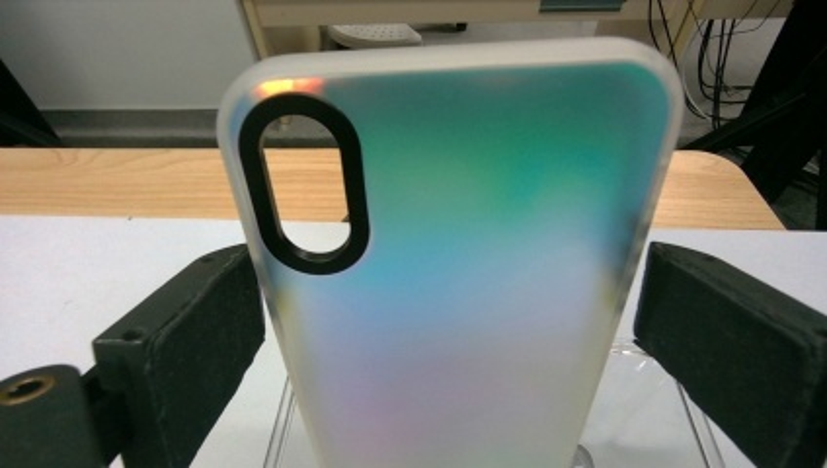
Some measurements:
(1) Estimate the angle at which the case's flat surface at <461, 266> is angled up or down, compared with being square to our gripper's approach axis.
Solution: 15 deg down.
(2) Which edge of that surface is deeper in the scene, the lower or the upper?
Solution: The lower edge.
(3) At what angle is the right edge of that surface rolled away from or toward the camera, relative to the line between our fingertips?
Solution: 1 deg away from the camera.
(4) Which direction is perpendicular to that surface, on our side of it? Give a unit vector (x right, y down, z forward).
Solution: [0.03, 0.53, -0.85]
